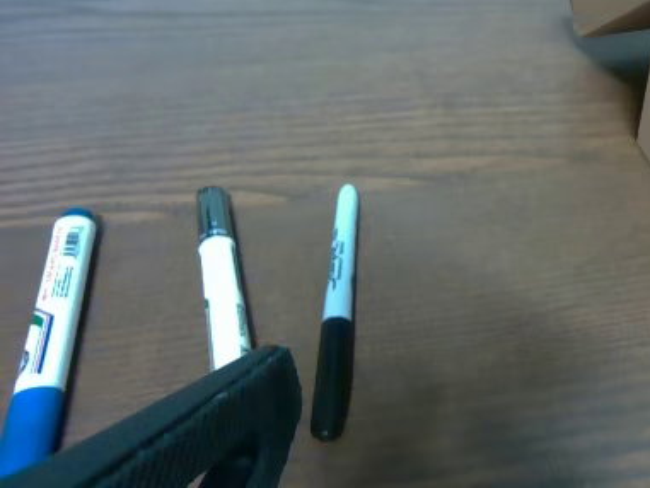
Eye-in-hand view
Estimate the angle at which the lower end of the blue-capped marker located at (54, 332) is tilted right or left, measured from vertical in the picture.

11 degrees left

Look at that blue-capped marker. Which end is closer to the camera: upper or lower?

lower

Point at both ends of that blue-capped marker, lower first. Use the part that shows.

(25, 472) and (78, 208)

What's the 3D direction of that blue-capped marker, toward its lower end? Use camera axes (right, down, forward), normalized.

x=0.15, y=0.75, z=-0.65

